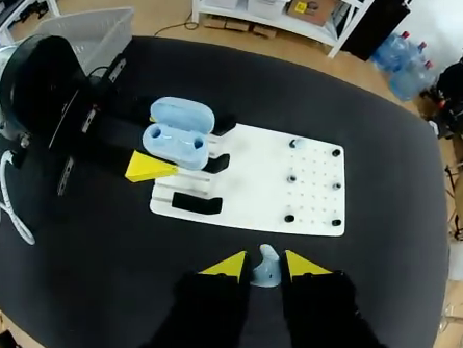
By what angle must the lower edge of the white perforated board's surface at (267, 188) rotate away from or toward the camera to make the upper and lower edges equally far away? Turn it 14° away from the camera.
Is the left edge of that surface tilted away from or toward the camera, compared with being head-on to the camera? Toward.
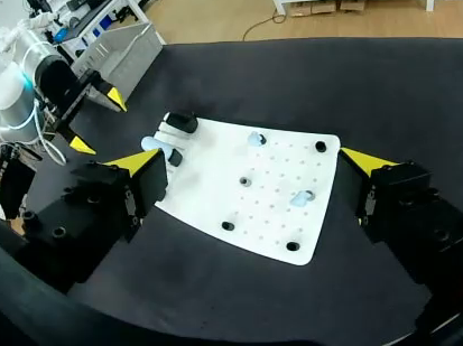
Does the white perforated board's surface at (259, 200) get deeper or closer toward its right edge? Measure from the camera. Closer.
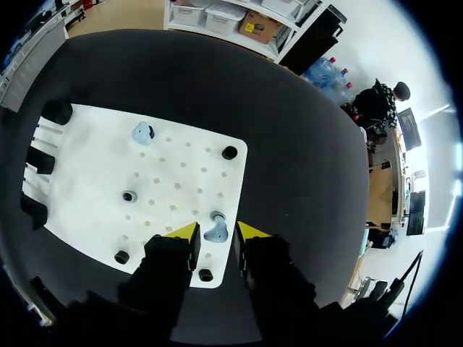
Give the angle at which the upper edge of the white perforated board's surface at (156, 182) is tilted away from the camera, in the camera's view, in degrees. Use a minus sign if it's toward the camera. 5
